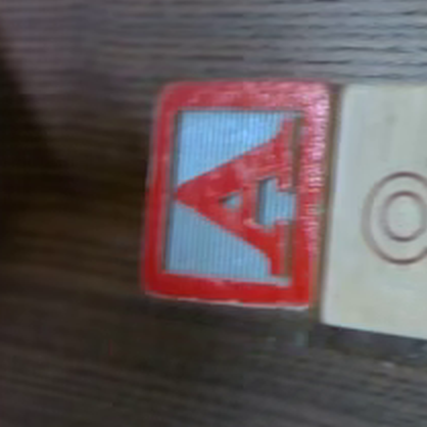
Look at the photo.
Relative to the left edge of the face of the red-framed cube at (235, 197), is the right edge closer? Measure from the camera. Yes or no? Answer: yes
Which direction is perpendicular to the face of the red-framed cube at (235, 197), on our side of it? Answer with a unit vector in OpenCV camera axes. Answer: (-0.76, -0.05, -0.64)
